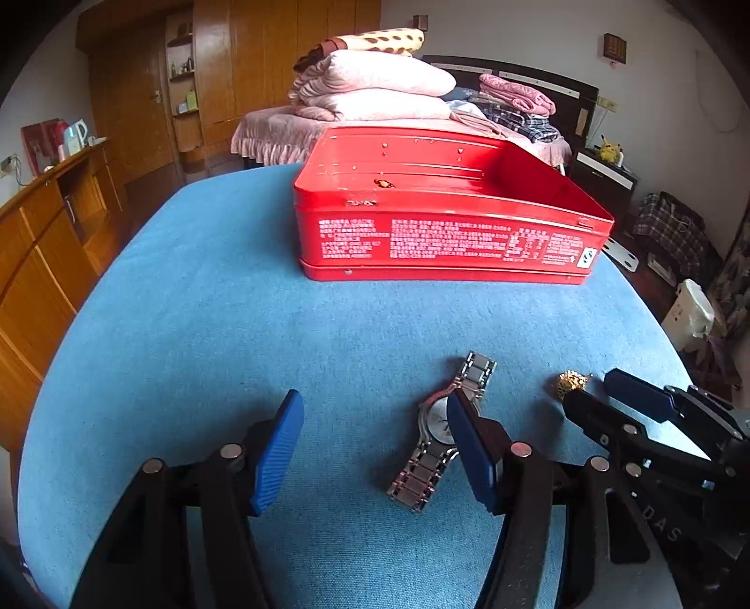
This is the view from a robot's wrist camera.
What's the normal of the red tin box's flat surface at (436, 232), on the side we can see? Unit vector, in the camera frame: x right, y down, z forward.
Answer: (0.05, 0.70, -0.71)
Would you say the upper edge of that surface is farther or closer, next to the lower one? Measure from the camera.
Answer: Closer
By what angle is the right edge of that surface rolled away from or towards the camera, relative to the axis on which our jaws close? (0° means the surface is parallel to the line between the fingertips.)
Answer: 2° away
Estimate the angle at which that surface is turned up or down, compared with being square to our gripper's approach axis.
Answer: 32° down
